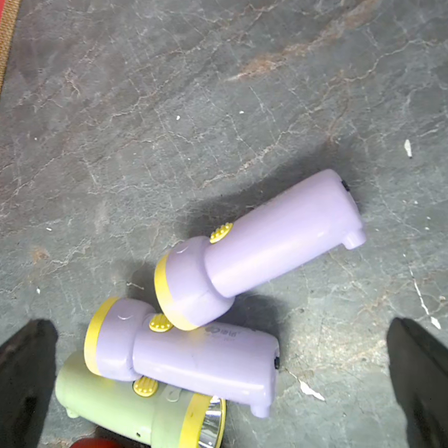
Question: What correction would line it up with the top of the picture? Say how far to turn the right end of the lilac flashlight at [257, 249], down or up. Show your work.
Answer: Ends: right [352, 196]; left [159, 304]
Result: Turn it down by 30 degrees

